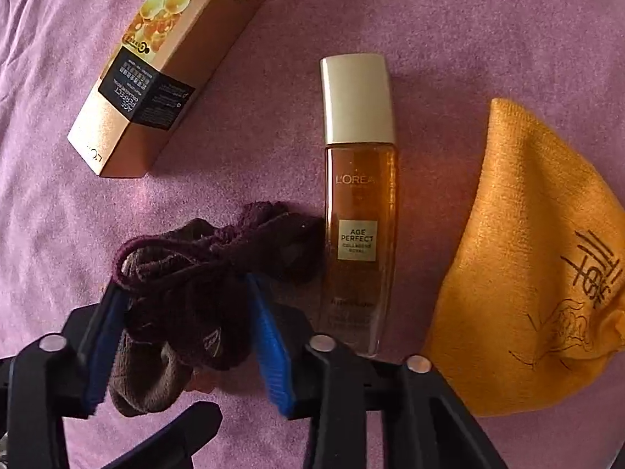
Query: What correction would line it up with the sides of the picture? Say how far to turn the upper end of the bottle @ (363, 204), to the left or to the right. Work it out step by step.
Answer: Ends: upper (353, 54); lower (349, 354)
Result: turn it 1° left
